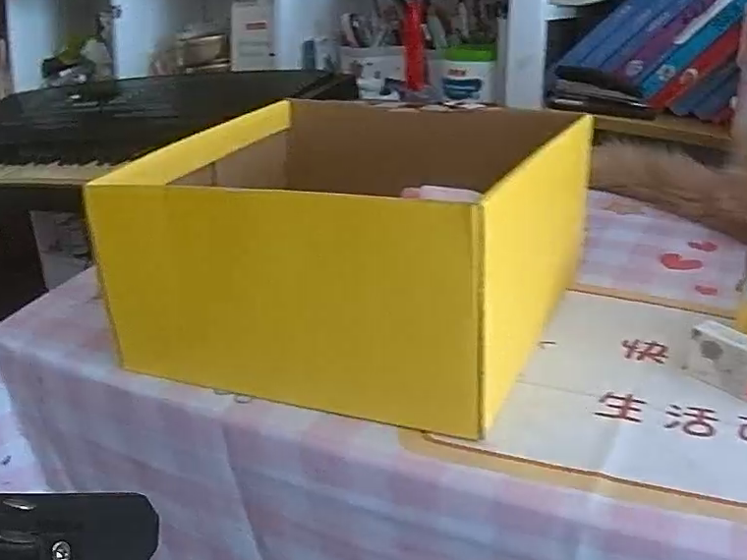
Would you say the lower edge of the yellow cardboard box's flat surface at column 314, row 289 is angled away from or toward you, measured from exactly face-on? Away.
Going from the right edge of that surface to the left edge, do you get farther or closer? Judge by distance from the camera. Farther.
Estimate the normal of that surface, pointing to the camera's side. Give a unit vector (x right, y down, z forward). [-0.44, 0.41, -0.80]
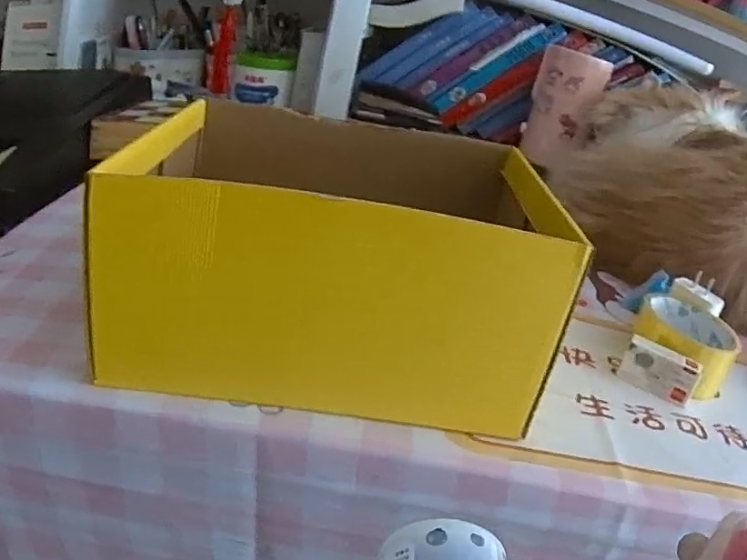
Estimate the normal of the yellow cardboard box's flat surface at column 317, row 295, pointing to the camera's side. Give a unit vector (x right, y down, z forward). [-0.01, 0.41, -0.91]
